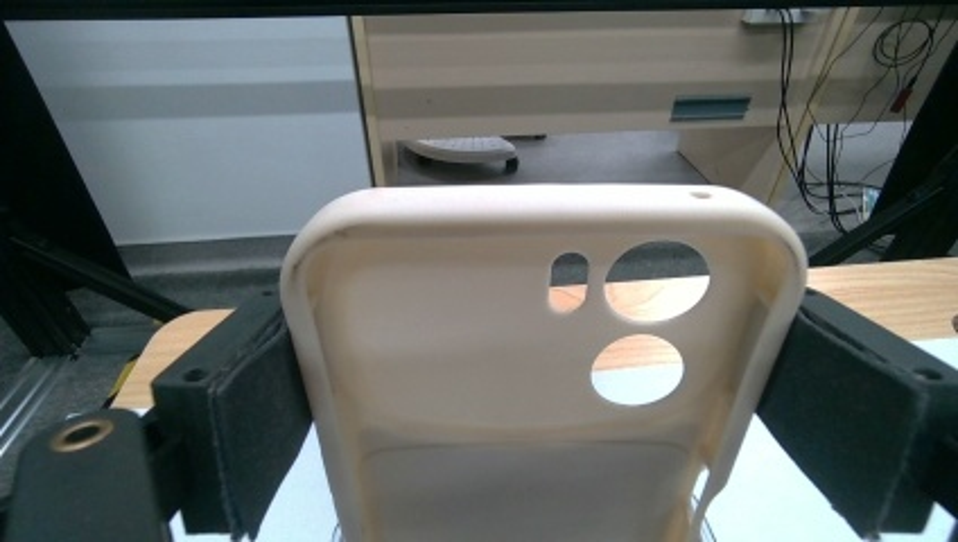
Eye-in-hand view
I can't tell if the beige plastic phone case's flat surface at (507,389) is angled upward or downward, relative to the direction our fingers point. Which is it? downward
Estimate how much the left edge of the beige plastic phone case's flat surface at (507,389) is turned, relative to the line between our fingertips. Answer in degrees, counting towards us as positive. 4
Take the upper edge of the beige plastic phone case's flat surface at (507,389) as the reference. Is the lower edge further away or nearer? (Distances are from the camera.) further away
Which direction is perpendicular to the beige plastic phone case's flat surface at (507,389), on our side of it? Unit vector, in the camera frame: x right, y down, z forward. (0.06, 0.49, -0.87)
